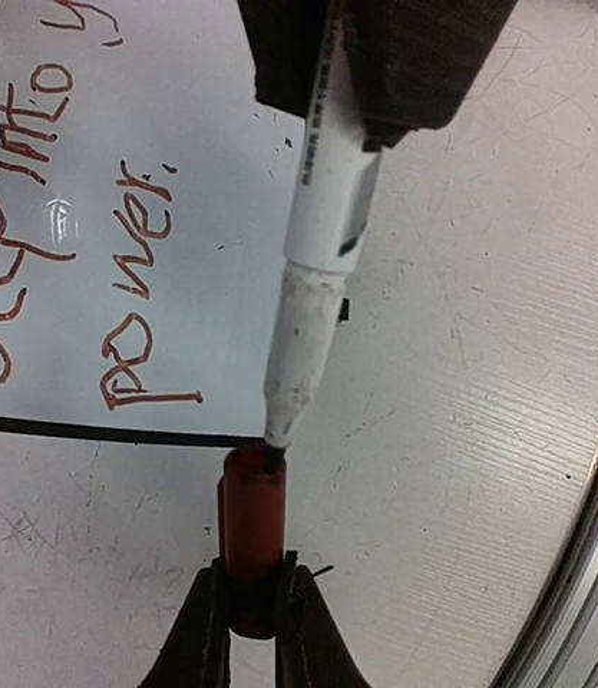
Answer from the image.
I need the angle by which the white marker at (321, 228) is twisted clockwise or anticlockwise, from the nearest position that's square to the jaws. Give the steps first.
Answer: Ends: upper (350, 5); lower (286, 450)
Axis, lower to upper (right, down, forward): x=0.14, y=-0.90, z=-0.42
Fingers: x=-0.07, y=-0.44, z=0.89
Result: 6 deg clockwise
